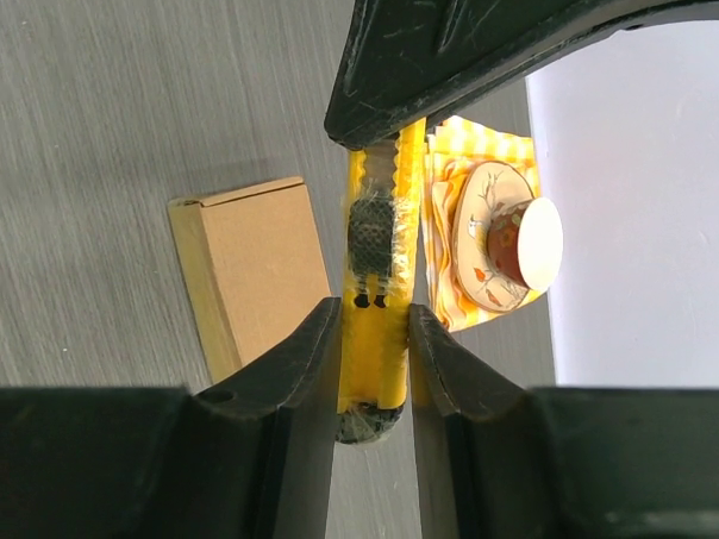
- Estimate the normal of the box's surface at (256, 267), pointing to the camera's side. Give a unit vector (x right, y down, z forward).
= (0.68, 0.04, -0.73)
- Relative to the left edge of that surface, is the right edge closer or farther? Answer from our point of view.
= farther
